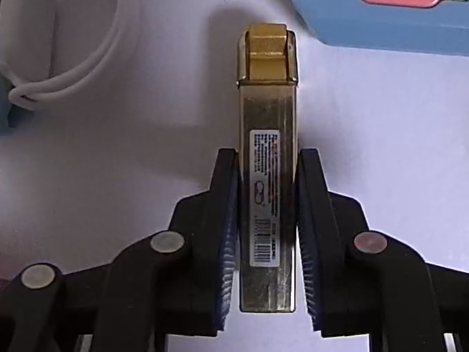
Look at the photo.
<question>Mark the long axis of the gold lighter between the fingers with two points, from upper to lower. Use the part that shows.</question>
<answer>(x=269, y=23) and (x=266, y=312)</answer>
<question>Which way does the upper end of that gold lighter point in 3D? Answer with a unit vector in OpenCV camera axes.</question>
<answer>x=0.01, y=-1.00, z=-0.07</answer>
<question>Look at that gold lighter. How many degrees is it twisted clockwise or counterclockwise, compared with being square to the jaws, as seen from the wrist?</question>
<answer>0 deg</answer>
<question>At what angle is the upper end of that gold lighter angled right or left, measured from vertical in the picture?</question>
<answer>0 deg</answer>
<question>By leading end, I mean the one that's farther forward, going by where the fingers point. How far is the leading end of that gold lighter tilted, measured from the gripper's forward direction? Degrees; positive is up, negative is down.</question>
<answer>62</answer>
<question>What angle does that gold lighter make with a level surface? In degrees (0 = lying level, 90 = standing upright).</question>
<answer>4 deg</answer>
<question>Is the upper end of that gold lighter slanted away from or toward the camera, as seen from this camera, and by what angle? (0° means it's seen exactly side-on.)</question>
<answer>toward the camera by 3 deg</answer>
